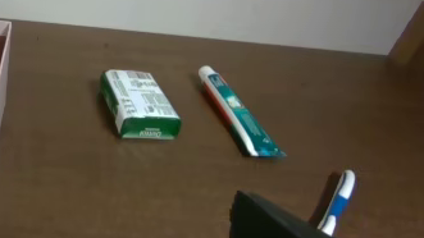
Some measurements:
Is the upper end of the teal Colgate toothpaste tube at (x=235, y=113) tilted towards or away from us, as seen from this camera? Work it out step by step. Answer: Ends: upper (x=201, y=67); lower (x=271, y=162)
Axis, lower to upper (right, down, forward): [-0.38, -0.66, 0.65]
Result: away
